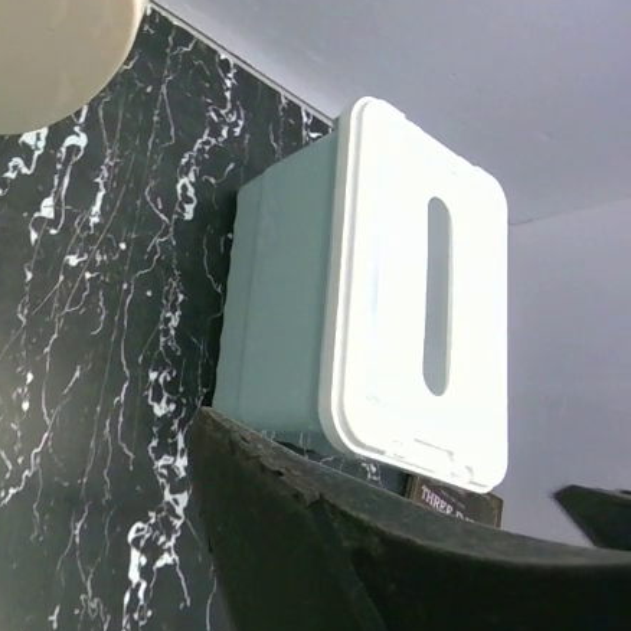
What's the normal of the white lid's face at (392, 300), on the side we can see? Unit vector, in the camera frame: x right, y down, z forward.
x=0.78, y=-0.15, z=-0.61
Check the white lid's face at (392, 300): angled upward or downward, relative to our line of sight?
up
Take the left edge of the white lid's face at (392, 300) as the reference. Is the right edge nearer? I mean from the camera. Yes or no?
no
